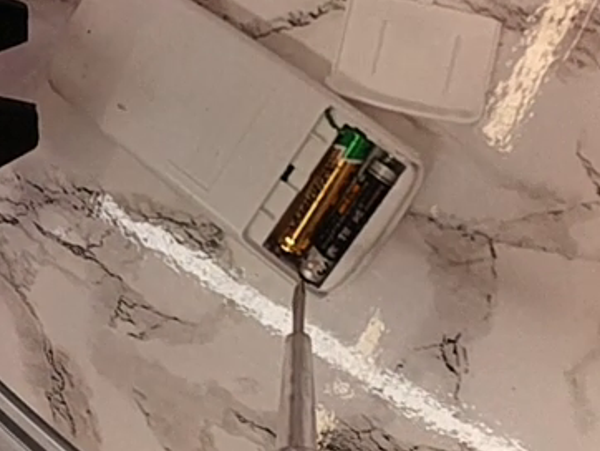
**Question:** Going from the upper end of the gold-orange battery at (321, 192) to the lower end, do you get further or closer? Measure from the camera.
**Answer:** Further.

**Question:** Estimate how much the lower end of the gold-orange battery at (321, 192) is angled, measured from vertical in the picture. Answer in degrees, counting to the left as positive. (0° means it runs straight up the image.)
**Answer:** 35

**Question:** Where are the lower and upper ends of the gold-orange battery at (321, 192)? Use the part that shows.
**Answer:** (280, 251) and (362, 132)

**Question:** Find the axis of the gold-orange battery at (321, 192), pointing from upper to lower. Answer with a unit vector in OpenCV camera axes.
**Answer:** [-0.55, 0.79, 0.26]

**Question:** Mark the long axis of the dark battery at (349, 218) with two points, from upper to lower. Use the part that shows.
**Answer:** (392, 157) and (305, 279)

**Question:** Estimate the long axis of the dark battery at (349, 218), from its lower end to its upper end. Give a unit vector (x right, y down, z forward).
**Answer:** [0.54, -0.80, -0.26]

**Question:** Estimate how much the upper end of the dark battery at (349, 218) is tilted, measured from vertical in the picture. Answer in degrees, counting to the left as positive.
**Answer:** -35

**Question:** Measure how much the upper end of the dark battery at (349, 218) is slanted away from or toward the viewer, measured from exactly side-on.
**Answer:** Toward the viewer by 12 deg.

